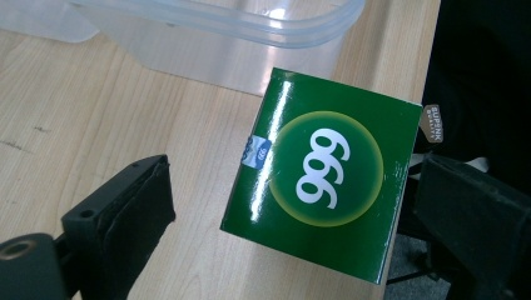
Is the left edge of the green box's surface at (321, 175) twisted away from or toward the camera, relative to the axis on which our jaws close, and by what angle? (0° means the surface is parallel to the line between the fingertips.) 5 degrees away.
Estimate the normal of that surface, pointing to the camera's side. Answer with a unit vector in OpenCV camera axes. [-0.09, -0.17, -0.98]
